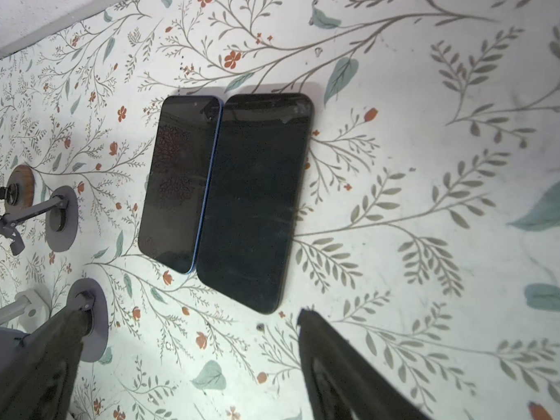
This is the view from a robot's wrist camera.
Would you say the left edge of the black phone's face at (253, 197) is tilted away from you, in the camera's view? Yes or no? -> yes
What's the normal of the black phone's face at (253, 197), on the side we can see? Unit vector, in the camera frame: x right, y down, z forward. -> [-0.34, 0.00, -0.94]
